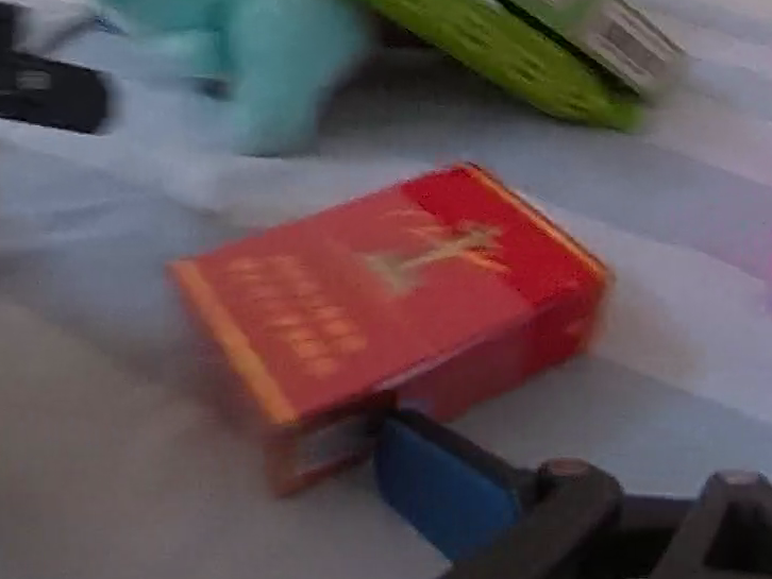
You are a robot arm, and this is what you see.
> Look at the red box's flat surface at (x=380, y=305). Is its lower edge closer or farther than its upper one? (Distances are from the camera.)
Closer.
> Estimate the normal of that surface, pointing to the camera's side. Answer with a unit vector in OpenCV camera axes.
[0.07, -0.76, -0.65]
